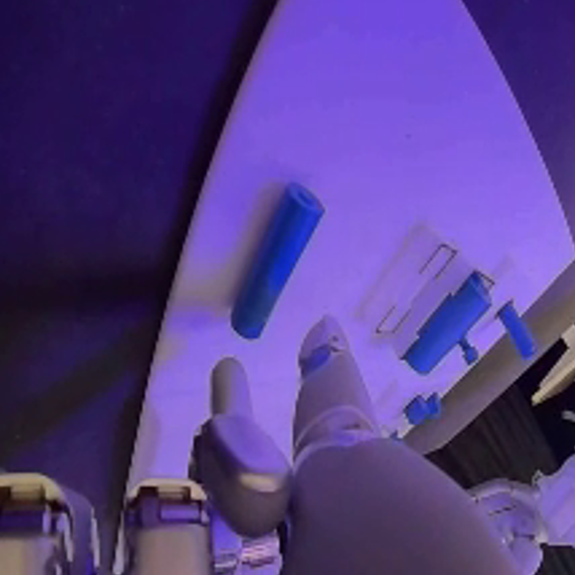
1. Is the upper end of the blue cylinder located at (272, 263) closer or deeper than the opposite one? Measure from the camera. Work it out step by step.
Ends: upper (306, 191); lower (240, 335)
Axis, lower to upper (right, down, forward): (0.46, -0.75, -0.48)
Result: closer
